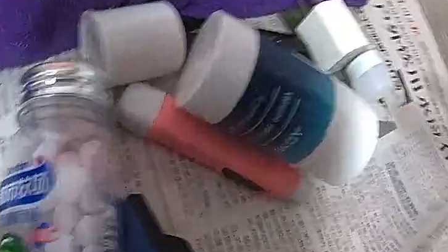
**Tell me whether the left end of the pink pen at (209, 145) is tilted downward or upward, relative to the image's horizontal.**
Up.

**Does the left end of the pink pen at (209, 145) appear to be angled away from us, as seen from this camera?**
No.

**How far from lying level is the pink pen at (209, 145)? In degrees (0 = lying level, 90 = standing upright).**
0°.

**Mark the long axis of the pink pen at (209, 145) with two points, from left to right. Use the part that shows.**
(119, 100) and (296, 191)

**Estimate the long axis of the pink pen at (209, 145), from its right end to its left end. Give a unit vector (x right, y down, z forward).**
(-0.85, -0.43, -0.29)

